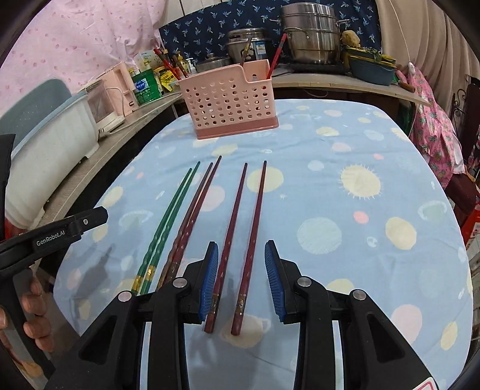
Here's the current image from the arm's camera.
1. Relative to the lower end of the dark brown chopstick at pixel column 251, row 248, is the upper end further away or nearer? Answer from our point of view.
further away
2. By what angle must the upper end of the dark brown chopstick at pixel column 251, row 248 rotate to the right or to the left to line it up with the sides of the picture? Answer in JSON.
{"turn": "left", "degrees": 10}
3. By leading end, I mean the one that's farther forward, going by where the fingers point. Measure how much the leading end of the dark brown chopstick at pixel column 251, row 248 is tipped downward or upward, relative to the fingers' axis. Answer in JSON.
{"direction": "up", "degrees": 34}
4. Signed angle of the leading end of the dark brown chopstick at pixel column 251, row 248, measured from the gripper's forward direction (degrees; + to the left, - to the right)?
-12
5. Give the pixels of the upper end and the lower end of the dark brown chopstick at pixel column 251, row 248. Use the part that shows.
column 265, row 160 and column 234, row 335
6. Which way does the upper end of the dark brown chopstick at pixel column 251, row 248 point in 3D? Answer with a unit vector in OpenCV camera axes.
x=0.19, y=-0.71, z=0.68
